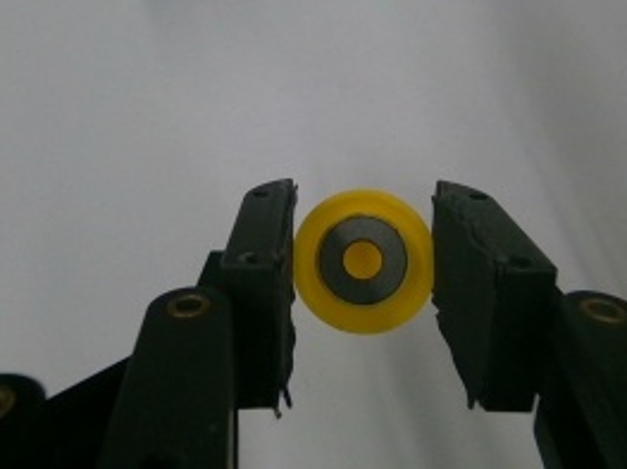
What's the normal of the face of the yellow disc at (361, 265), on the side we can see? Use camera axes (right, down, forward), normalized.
x=-0.13, y=0.01, z=-0.99
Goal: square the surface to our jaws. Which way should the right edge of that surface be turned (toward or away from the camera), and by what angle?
Turn it away from the camera by 8°
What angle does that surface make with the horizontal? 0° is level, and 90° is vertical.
14°
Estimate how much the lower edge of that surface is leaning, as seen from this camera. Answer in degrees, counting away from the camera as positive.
4
